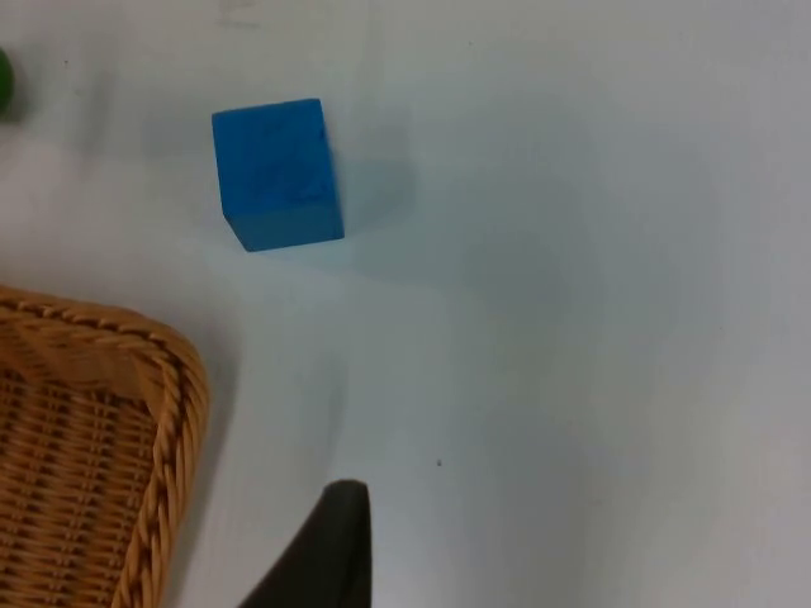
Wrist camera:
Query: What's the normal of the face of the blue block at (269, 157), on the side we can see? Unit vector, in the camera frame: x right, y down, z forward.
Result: (0.01, -0.27, -0.96)
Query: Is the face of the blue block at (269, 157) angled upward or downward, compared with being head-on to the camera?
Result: upward
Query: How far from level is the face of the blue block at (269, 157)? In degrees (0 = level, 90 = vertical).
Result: 2 degrees
